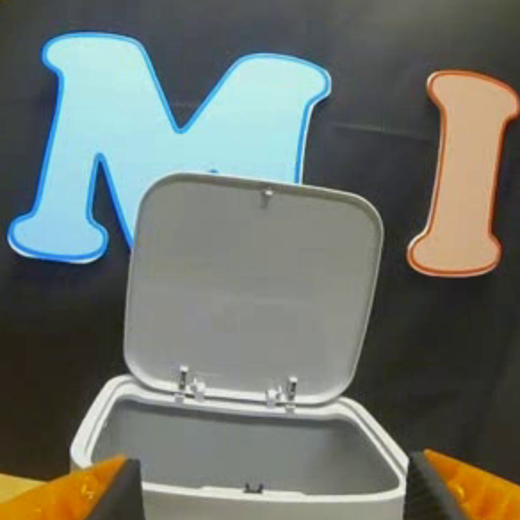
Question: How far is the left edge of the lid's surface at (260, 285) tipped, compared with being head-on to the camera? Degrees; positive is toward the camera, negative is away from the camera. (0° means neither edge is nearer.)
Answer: 6

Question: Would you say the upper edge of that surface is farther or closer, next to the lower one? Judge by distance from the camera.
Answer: closer

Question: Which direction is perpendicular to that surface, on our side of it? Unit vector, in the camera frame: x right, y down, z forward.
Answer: x=0.10, y=0.23, z=-0.97

